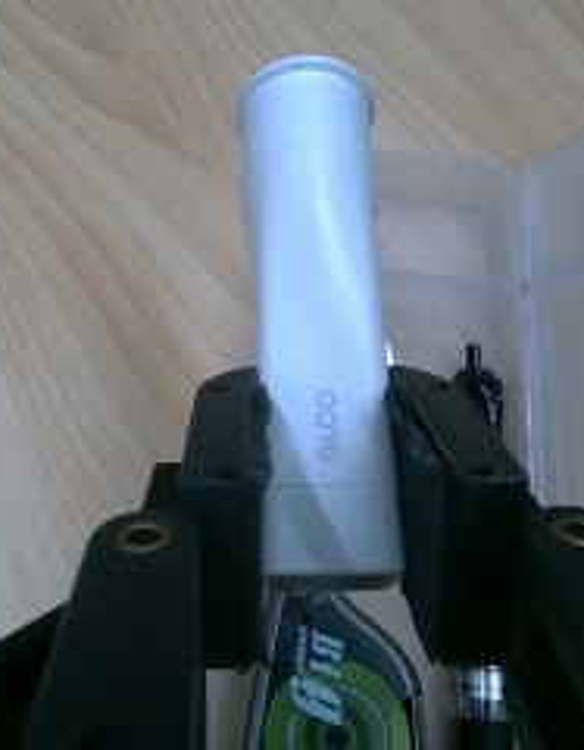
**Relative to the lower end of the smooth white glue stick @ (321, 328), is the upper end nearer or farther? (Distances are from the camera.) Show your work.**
Ends: upper (303, 57); lower (337, 587)
Axis, lower to upper (right, down, forward): (-0.05, -0.95, 0.31)
Result: Farther.

